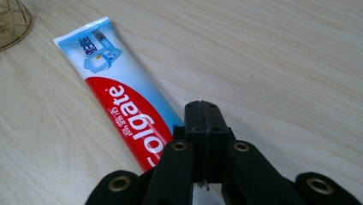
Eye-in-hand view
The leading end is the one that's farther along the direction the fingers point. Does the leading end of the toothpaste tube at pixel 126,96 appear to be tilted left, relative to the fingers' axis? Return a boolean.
True
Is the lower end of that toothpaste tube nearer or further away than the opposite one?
Nearer.
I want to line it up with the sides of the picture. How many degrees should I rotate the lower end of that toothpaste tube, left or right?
Turn it left by 35 degrees.
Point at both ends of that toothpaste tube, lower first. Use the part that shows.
168,156 and 79,28
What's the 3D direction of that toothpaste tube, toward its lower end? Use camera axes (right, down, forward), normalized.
[0.59, 0.70, -0.39]
